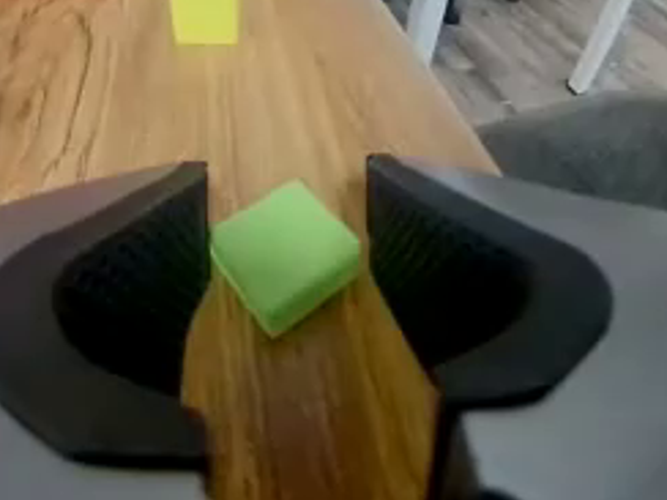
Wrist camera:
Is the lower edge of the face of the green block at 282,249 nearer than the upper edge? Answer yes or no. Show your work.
Normal (right, down, forward): [0.10, -0.38, -0.92]
Result: yes
